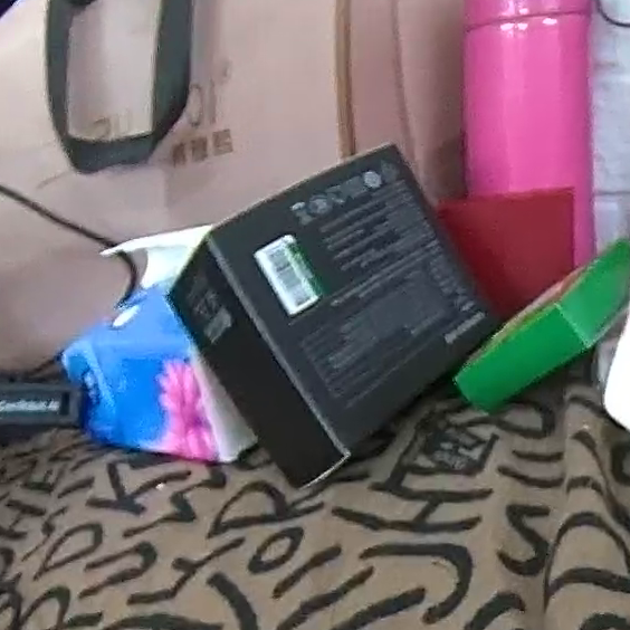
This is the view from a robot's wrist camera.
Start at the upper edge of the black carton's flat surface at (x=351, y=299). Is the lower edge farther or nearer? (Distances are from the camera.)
Nearer
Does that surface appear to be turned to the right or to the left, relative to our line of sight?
Right
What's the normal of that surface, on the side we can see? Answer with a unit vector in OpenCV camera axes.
(0.44, -0.41, -0.80)
